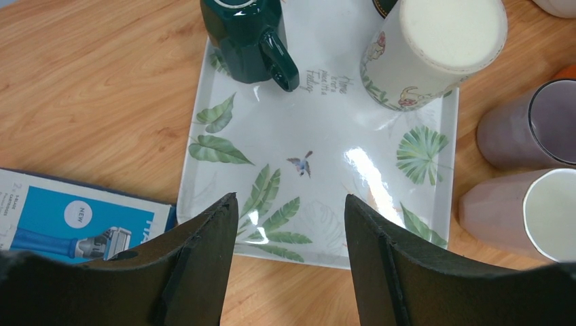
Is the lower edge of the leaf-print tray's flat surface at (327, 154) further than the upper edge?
No.
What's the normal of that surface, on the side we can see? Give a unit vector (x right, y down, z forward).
x=0.03, y=-0.12, z=-0.99
